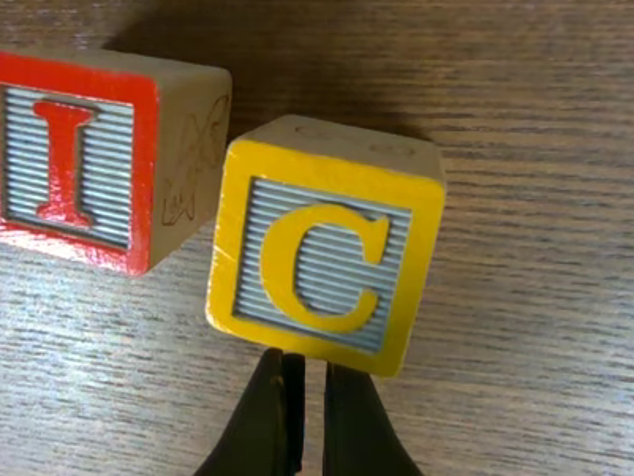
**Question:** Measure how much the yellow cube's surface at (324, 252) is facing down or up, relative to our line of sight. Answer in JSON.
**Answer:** {"direction": "down", "degrees": 21}

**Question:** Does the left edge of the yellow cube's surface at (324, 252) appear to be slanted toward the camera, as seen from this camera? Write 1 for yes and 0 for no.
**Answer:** 0

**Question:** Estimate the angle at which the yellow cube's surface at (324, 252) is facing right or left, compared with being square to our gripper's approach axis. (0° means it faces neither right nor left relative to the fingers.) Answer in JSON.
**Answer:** {"direction": "left", "degrees": 13}

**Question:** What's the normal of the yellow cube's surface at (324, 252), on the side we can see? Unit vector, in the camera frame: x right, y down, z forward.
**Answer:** (-0.18, 0.33, -0.93)

